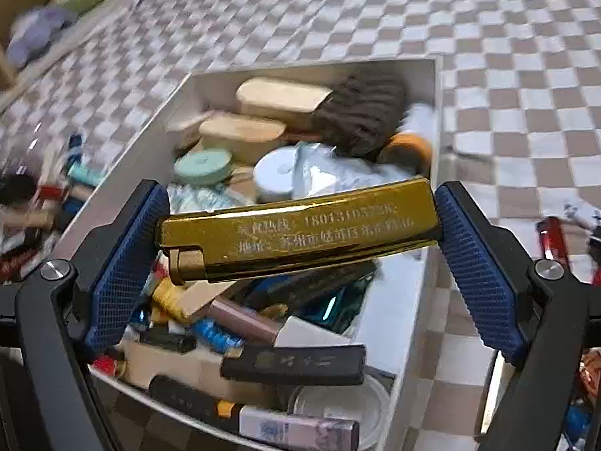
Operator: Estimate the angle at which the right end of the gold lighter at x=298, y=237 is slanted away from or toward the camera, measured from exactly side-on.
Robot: Away by 3°
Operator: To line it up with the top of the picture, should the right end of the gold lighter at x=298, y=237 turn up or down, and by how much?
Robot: Turn it down by 10°
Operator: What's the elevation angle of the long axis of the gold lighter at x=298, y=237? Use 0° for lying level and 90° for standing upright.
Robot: 12°
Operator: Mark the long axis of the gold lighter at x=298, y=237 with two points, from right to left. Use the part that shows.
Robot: x=436, y=207 and x=158, y=256
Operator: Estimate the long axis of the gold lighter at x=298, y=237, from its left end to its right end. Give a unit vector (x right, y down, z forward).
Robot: [0.98, -0.18, 0.06]
